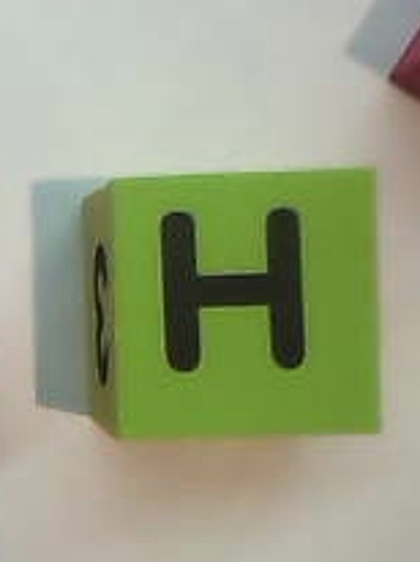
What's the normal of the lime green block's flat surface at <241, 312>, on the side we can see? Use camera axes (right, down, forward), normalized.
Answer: [0.20, -0.04, -0.98]
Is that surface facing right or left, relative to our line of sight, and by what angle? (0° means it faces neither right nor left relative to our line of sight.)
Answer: 13° right.
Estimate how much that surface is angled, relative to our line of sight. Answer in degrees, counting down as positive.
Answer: -1
